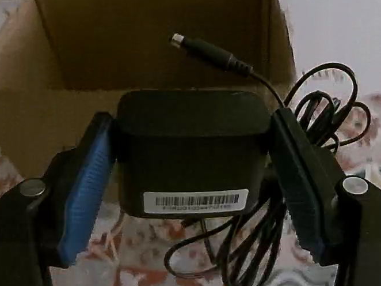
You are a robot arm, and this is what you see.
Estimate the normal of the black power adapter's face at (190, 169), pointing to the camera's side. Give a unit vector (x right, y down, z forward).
[0.04, 0.48, -0.87]
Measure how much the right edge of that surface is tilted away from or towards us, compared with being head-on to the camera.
2 degrees away
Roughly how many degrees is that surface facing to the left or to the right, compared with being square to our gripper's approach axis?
2 degrees right
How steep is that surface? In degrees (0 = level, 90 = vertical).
67 degrees
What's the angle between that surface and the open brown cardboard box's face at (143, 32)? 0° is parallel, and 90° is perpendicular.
25 degrees
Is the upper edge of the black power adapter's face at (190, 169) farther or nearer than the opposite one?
nearer
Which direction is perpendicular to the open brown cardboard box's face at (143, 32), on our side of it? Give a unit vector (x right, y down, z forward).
[-0.06, 0.81, -0.59]
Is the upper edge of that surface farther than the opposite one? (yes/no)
no
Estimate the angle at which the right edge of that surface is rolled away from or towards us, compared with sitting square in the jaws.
3 degrees towards
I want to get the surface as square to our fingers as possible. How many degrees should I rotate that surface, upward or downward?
turn it 20 degrees up
